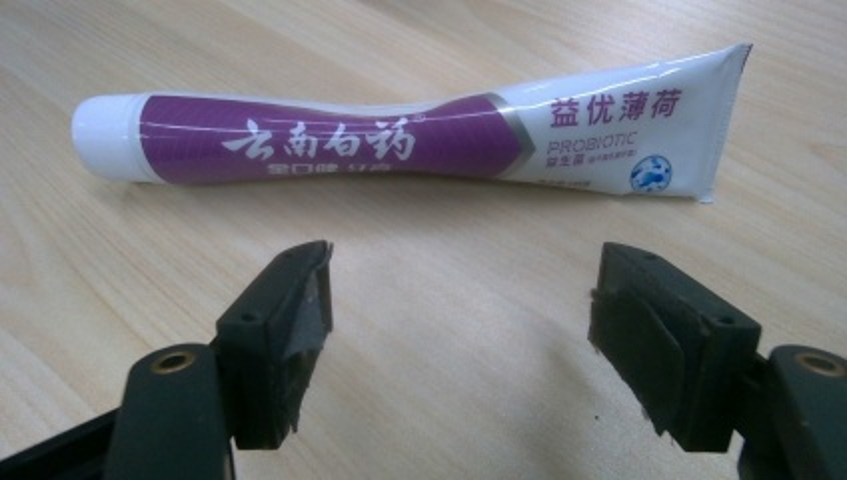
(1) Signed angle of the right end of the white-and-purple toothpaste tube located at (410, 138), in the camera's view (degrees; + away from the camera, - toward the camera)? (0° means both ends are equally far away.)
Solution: -3
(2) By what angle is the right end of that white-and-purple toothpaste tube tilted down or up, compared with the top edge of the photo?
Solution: up by 1°
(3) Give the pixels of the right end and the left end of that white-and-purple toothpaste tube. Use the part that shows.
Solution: (737, 131) and (75, 148)
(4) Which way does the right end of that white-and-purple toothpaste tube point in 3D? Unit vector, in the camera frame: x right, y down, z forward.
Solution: (1.00, -0.02, -0.01)
